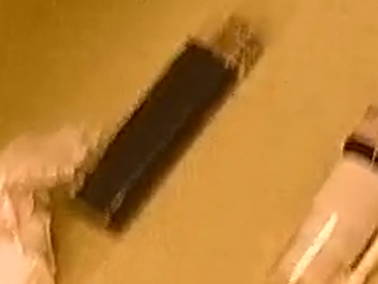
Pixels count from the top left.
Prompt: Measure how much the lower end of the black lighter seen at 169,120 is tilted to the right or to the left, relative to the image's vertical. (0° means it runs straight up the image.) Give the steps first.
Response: Ends: lower 93,217; upper 247,26
Result: 39 degrees left

